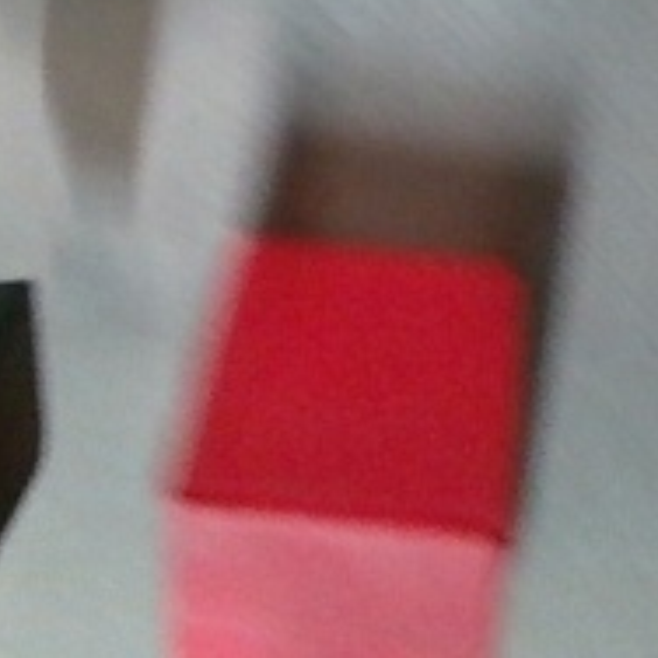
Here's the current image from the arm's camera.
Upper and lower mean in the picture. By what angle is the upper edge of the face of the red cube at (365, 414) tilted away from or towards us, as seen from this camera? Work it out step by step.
Normal (right, down, forward): (0.02, -0.72, -0.70)
Result: away by 43°
